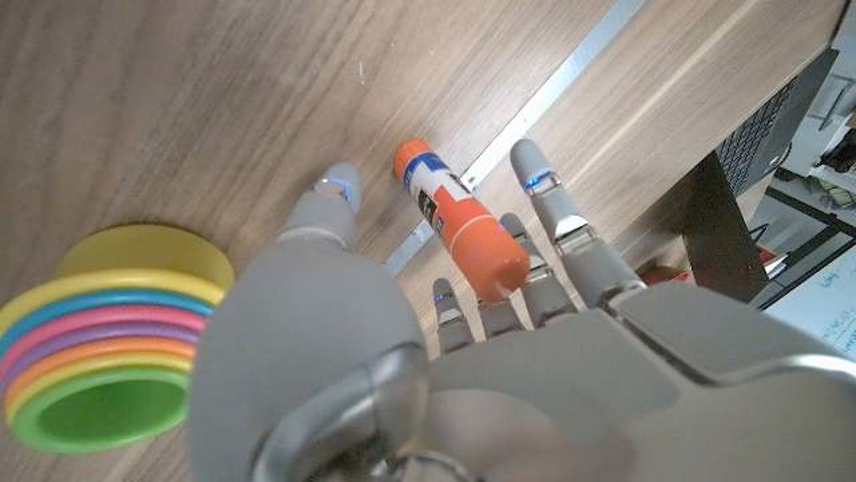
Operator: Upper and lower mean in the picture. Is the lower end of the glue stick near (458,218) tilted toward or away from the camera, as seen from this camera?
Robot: Toward
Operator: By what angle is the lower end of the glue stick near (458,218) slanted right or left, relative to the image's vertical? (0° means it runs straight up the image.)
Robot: Right by 37 degrees
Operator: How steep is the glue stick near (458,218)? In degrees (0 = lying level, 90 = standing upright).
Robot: 88 degrees
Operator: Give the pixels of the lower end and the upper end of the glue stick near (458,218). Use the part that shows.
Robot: (512,291) and (403,144)
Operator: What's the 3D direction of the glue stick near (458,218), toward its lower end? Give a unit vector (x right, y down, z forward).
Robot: x=0.39, y=0.61, z=-0.69
